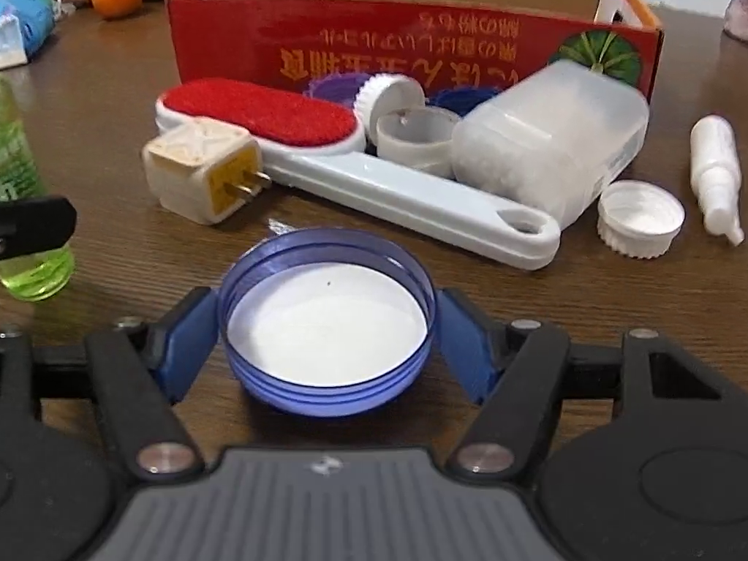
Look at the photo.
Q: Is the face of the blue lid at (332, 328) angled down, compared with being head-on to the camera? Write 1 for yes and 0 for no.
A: 0
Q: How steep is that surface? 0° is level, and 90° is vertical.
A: 3°.
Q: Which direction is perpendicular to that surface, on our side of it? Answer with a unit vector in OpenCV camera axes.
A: [0.02, -0.70, -0.72]
